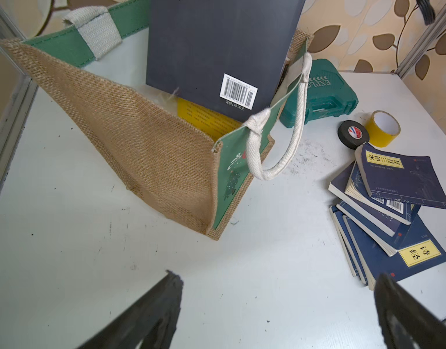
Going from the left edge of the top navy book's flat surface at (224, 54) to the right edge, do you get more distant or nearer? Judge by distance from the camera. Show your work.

Normal (right, down, forward): [-0.29, 0.56, -0.78]
Result: Nearer

